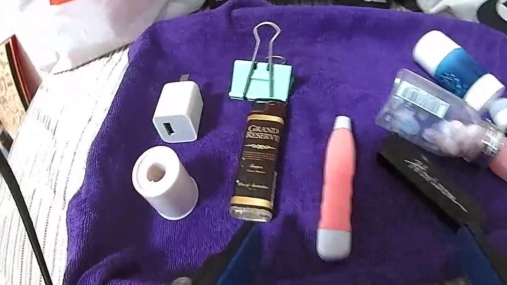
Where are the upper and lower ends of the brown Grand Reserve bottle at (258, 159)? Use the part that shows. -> (270, 99) and (250, 221)
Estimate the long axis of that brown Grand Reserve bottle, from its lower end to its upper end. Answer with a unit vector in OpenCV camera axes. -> (0.16, -0.82, 0.56)
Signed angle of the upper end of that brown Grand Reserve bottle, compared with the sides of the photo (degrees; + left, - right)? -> -9
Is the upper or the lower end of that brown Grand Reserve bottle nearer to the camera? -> Lower.
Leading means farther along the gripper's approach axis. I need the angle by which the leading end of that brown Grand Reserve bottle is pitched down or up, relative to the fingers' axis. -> Up by 41 deg.
